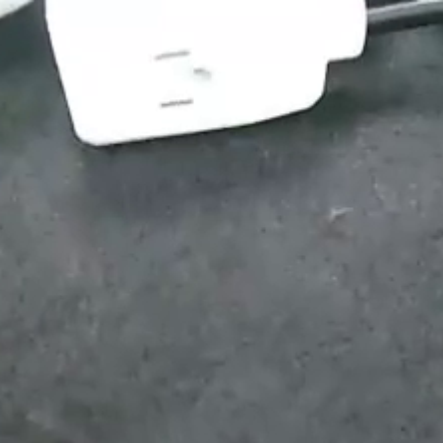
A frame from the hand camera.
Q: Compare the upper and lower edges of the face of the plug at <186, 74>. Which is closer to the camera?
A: Upper
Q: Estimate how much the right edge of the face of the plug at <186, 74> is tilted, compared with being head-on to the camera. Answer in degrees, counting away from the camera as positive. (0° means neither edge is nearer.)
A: 11
